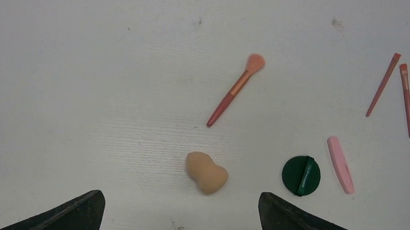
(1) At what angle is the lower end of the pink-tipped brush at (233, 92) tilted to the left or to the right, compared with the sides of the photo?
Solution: 37° left
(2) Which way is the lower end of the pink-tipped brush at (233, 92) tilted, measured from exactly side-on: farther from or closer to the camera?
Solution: Closer
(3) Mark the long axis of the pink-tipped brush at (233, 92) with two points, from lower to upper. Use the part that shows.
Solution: (207, 126) and (261, 55)
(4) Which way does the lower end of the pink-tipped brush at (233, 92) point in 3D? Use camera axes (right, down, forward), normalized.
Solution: [-0.59, 0.76, -0.27]
